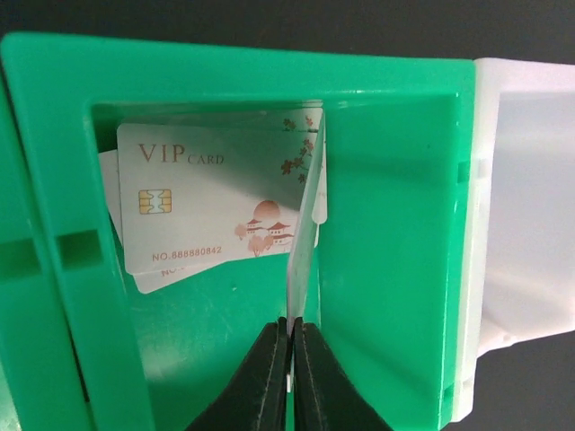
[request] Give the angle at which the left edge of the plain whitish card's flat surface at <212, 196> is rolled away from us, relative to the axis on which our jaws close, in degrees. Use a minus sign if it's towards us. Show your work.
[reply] Normal (right, down, forward): [0.50, 0.21, -0.84]
Line between the fingertips: [1.00, 0.00, -0.02]
Result: -31
